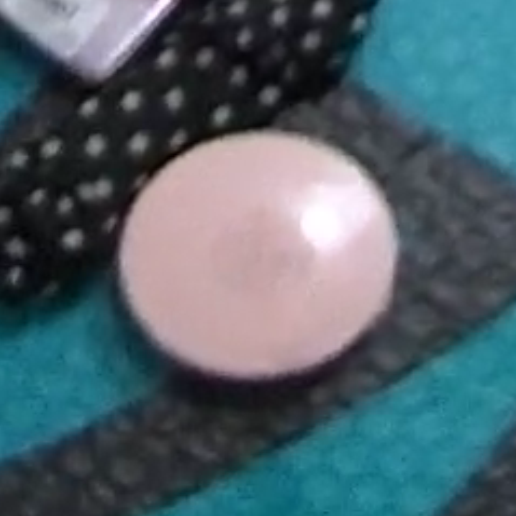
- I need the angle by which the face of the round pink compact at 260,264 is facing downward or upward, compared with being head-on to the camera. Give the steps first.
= Normal (right, down, forward): x=-0.02, y=-0.16, z=-0.99
Result: upward by 9°
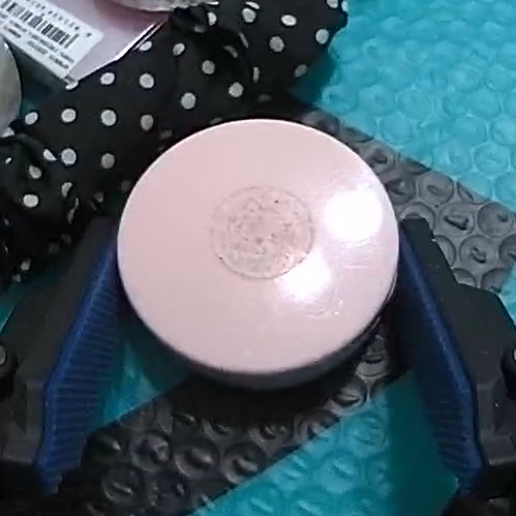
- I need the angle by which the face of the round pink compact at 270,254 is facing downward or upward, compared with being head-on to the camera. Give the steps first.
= Normal (right, down, forward): x=-0.04, y=-0.31, z=-0.95
Result: upward by 18°
